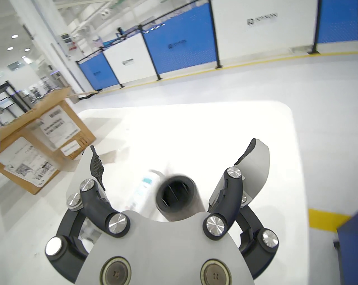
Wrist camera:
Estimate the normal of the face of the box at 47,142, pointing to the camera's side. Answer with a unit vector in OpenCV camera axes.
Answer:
(0.87, 0.11, -0.49)
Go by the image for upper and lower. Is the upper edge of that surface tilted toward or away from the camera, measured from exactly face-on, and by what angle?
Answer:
Toward by 7°.
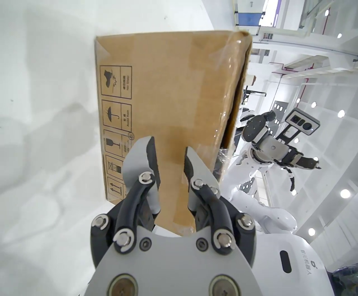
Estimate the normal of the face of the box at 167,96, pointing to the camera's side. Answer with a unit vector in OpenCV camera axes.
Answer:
(-0.32, 0.30, -0.90)
